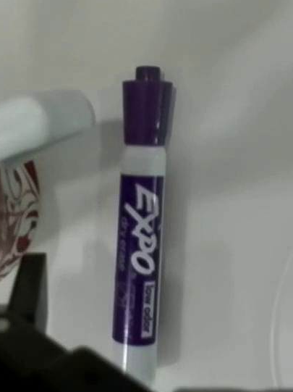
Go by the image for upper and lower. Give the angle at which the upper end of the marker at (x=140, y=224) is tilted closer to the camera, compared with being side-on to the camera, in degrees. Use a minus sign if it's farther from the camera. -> 7
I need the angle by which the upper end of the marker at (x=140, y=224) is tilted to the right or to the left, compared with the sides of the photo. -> Right by 3 deg.
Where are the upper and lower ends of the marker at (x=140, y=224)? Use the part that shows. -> (x=147, y=66) and (x=133, y=383)
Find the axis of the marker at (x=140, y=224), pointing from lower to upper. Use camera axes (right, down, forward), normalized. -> (0.04, -1.00, -0.06)
